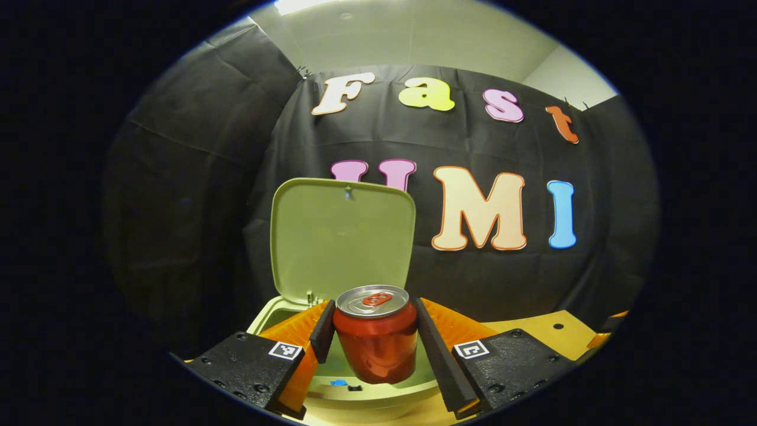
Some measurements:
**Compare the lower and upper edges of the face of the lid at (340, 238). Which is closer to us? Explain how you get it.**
Normal (right, down, forward): (0.22, 0.13, -0.97)
Result: Upper.

